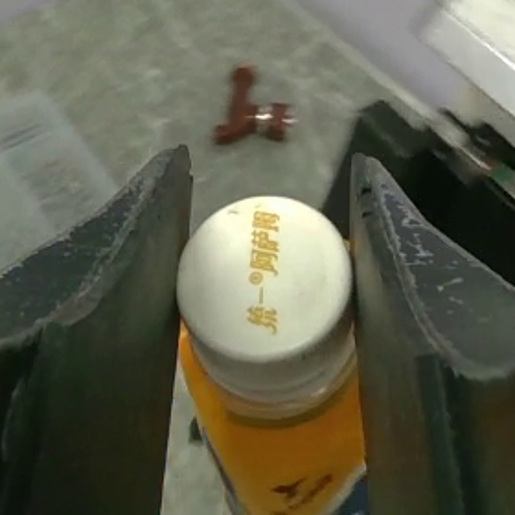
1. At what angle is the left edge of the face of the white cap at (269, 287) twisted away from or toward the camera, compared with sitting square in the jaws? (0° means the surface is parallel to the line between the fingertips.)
2° away
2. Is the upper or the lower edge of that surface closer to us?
lower
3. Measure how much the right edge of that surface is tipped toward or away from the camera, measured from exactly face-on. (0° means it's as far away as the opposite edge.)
5° toward
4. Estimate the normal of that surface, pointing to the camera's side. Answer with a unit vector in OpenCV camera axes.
[-0.09, -0.40, -0.91]
